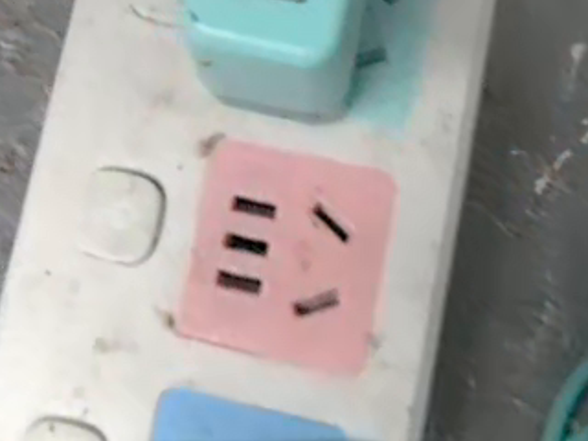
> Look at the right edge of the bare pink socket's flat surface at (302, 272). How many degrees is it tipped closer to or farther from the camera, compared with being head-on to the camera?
Closer by 3 deg.
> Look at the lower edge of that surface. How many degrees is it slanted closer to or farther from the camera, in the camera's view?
Closer by 4 deg.
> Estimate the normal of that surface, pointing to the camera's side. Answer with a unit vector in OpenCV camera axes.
(-0.06, -0.10, -0.99)
